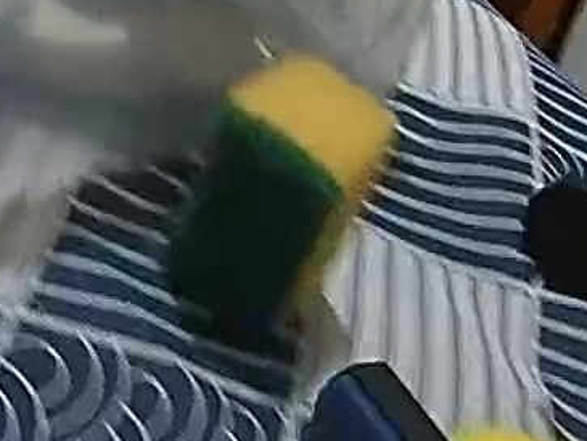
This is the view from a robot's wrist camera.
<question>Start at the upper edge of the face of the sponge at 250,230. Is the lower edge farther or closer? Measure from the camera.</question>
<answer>farther</answer>
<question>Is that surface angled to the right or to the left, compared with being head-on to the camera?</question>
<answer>left</answer>
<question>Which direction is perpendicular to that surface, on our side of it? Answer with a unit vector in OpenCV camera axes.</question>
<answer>x=-0.48, y=0.54, z=-0.70</answer>
